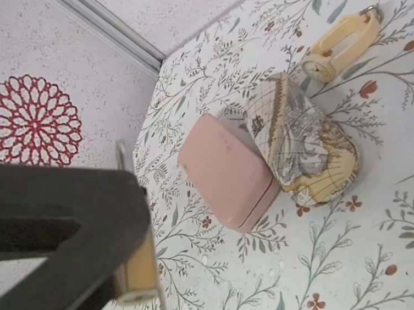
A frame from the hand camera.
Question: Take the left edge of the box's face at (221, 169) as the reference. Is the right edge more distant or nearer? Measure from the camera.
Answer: Nearer

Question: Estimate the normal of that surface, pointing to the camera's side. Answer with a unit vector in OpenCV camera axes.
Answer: [-0.76, -0.40, -0.51]

